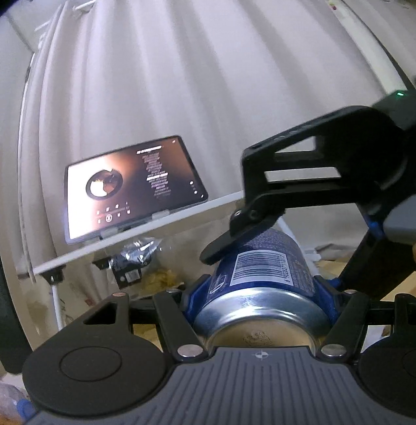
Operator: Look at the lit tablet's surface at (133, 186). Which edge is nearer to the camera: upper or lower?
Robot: lower
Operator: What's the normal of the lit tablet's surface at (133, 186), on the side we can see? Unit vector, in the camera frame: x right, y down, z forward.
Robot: (0.07, -0.56, -0.82)
